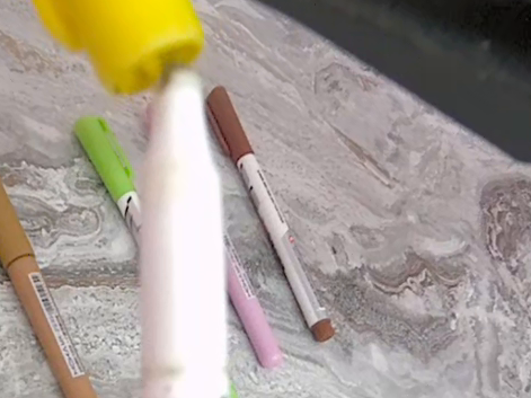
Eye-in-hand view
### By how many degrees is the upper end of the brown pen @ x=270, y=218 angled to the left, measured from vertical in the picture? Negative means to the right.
24

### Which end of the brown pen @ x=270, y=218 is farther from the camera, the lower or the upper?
upper

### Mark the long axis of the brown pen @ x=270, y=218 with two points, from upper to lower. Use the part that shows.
x=212, y=89 and x=326, y=342

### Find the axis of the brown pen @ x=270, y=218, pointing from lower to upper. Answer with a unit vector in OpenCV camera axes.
x=-0.41, y=-0.81, z=0.43

